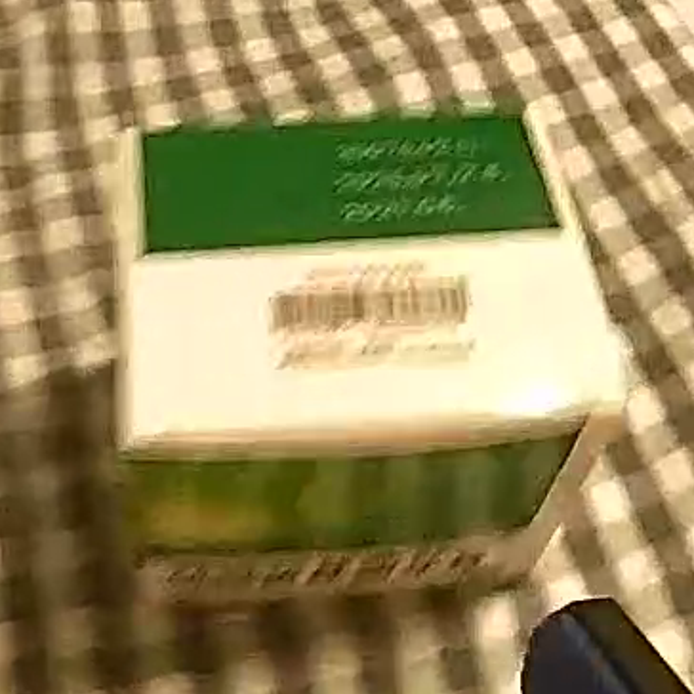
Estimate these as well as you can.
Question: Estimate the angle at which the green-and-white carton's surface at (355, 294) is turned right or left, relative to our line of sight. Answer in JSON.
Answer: {"direction": "right", "degrees": 6}

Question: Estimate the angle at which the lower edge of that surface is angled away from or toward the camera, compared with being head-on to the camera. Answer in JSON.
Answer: {"direction": "toward", "degrees": 34}

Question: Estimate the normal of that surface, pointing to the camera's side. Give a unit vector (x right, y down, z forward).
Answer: (0.09, -0.52, -0.85)

